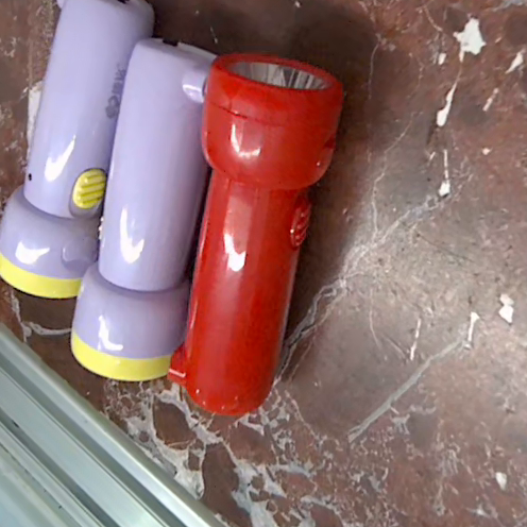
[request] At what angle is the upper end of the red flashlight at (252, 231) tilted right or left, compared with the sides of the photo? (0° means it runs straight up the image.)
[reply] right by 11°
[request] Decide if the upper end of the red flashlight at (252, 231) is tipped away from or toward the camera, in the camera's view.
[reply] toward the camera
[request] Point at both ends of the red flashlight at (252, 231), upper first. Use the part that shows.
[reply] (286, 59) and (216, 413)
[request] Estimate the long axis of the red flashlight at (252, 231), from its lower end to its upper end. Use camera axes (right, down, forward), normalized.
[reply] (0.18, -0.84, -0.51)
